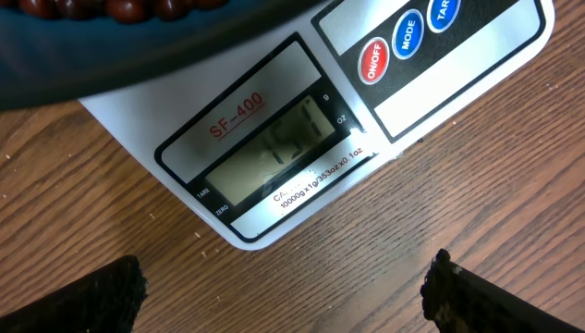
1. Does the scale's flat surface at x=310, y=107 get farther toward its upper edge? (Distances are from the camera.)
no
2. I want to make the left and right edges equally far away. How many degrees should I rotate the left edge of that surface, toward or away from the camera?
turn it away from the camera by 10°
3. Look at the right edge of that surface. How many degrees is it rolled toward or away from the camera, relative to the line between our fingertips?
away by 6°
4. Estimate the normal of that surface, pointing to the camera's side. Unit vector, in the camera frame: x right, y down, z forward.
[0.11, 0.39, -0.92]
